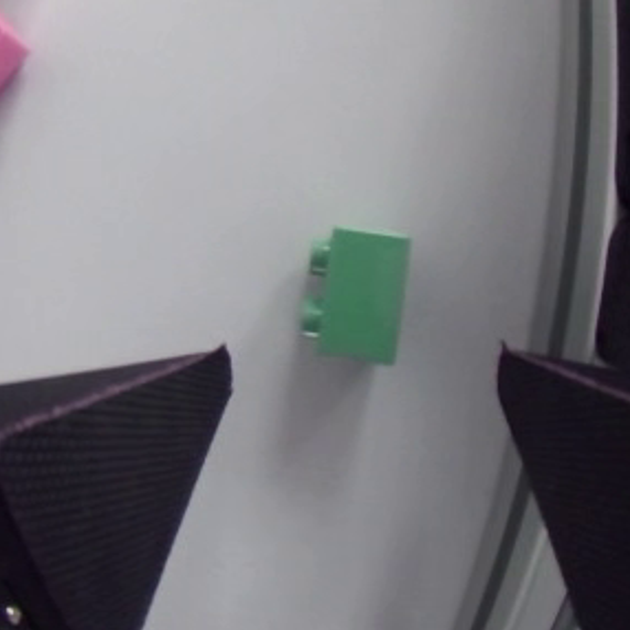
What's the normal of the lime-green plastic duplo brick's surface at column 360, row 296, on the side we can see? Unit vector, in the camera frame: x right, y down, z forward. (-0.10, 0.12, -0.99)
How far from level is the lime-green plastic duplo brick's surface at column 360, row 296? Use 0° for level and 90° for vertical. 5 degrees.
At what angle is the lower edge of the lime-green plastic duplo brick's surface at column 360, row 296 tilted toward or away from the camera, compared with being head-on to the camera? Away by 5 degrees.
